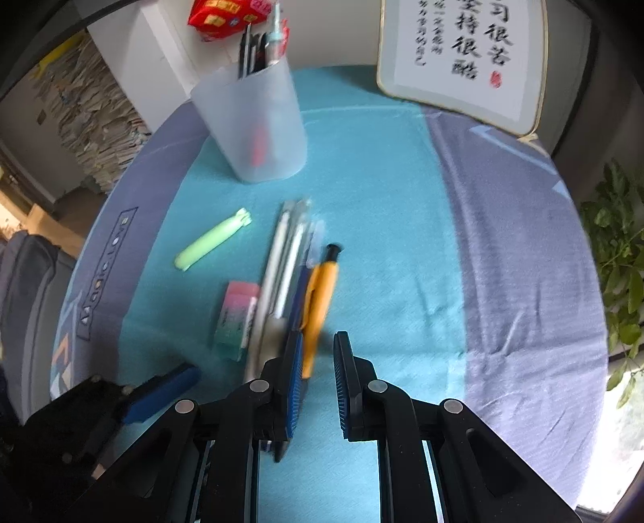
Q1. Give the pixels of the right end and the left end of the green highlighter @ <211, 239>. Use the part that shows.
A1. <249, 213> and <175, 267>

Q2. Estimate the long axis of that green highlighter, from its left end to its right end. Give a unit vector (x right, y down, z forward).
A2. [0.81, -0.56, 0.17]

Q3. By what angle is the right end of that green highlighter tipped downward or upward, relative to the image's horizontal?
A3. upward by 36°

